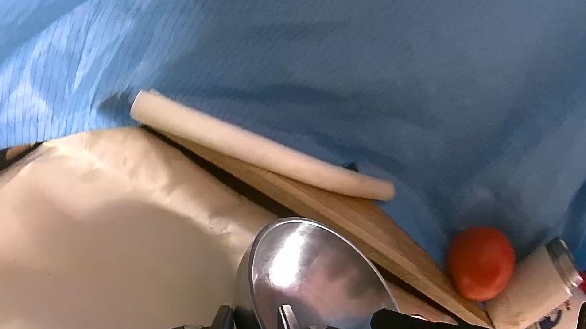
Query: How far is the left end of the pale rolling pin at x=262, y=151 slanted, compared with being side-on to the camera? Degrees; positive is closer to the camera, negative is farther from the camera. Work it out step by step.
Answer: Ends: left x=130, y=109; right x=390, y=202
Axis, right to left (right, down, forward): [-0.86, -0.32, -0.41]
Result: 22
